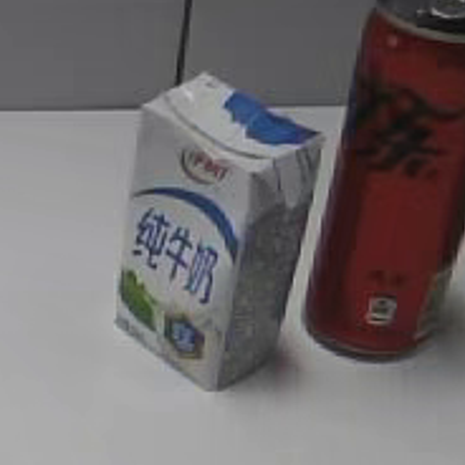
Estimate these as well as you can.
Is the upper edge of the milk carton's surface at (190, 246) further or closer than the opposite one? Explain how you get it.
Normal (right, down, forward): x=-0.68, y=0.32, z=-0.65
Result: Closer.
